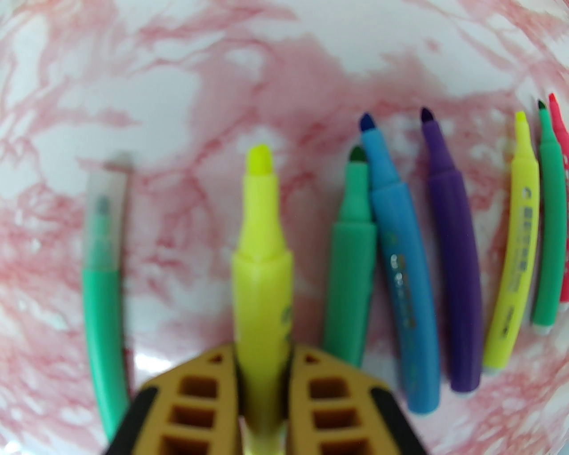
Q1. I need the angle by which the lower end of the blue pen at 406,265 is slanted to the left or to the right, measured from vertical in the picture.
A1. To the right by 12 degrees.

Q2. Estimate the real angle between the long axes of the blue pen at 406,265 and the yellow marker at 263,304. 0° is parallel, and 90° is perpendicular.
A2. 18 degrees.

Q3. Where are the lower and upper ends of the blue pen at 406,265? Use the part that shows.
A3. 423,414 and 361,115

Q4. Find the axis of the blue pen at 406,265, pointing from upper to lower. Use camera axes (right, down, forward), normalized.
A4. [0.27, 0.96, -0.01]

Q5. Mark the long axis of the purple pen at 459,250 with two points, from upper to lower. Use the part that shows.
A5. 421,107 and 464,394

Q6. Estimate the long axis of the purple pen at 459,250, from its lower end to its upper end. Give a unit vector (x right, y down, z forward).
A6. [-0.23, -0.97, 0.02]

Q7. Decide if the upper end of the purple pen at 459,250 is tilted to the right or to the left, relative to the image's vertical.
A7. To the left.

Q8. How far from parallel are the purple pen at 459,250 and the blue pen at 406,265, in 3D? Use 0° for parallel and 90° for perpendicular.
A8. 2 degrees.

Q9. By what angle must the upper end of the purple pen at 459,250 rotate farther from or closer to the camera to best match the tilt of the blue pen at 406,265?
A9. Turn it closer to the camera by 2 degrees.

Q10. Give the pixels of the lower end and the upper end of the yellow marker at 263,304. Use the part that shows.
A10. 265,454 and 261,145

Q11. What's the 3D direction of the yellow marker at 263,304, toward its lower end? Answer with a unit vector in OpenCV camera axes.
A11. [0.00, 0.99, 0.13]

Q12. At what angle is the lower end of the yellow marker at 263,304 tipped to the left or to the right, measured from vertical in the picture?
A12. To the right by 1 degree.

